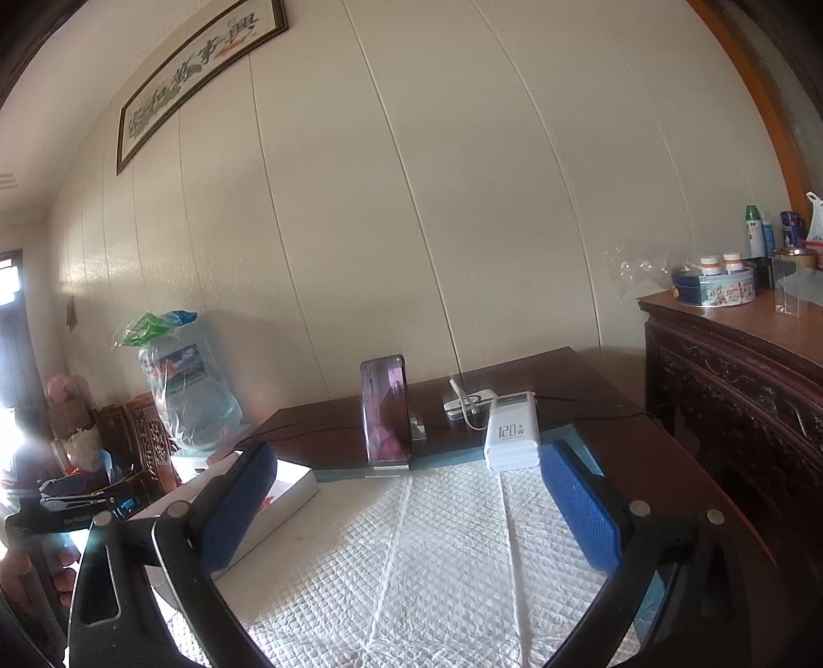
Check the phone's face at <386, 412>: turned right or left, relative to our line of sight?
left
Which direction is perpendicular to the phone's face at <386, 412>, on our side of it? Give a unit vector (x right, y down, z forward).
x=-0.37, y=-0.27, z=-0.89
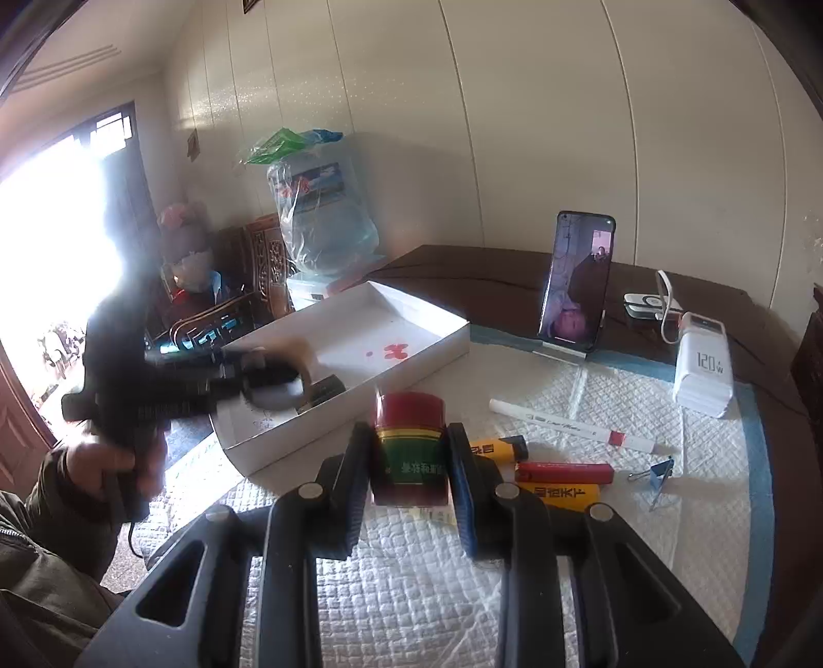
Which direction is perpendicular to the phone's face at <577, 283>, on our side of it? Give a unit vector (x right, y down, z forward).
x=-0.66, y=-0.02, z=-0.75
